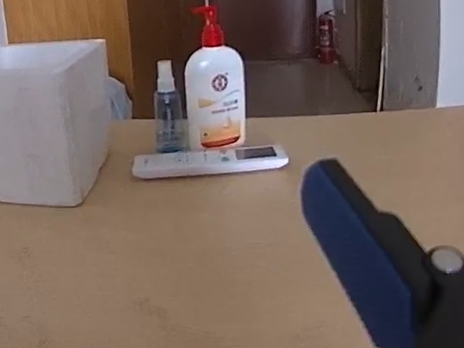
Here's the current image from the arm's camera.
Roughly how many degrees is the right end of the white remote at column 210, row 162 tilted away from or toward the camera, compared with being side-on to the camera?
3° away
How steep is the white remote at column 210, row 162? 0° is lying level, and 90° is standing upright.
0°
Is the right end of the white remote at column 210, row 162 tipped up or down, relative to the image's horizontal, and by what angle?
4° up
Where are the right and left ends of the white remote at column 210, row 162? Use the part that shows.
column 288, row 155 and column 132, row 167
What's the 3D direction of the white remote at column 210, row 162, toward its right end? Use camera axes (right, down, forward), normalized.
(0.99, -0.07, 0.09)
